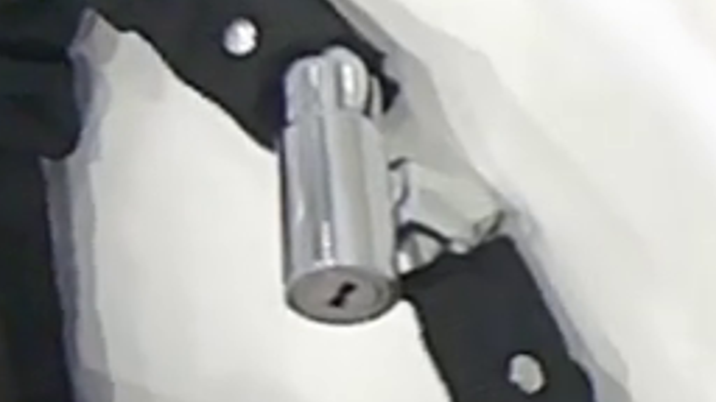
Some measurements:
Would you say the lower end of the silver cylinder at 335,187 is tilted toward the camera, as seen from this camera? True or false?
True.
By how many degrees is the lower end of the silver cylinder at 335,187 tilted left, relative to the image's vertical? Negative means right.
-6
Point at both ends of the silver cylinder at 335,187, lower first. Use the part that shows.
349,323 and 322,48
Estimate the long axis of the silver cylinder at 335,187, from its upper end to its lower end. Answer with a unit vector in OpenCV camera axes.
(0.06, 0.80, -0.60)
